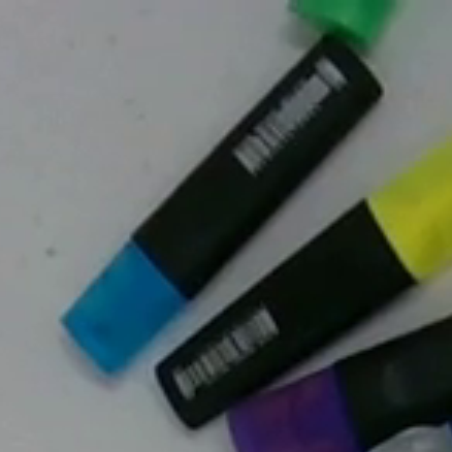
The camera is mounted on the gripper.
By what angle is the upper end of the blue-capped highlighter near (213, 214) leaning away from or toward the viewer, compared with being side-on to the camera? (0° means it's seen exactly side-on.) 3 degrees toward
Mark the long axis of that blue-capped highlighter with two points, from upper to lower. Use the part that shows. (360, 57) and (83, 353)
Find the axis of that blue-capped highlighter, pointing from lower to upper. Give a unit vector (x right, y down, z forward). x=0.70, y=-0.71, z=-0.05
